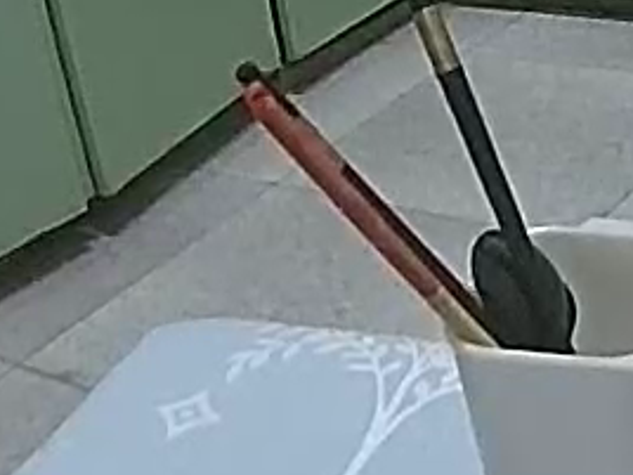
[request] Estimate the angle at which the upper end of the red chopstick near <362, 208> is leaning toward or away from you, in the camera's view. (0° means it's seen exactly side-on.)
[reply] toward by 30°
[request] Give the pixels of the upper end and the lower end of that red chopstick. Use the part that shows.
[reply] <239, 74> and <488, 341>
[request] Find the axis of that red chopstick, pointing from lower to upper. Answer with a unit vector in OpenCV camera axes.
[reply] x=-0.61, y=-0.62, z=-0.49
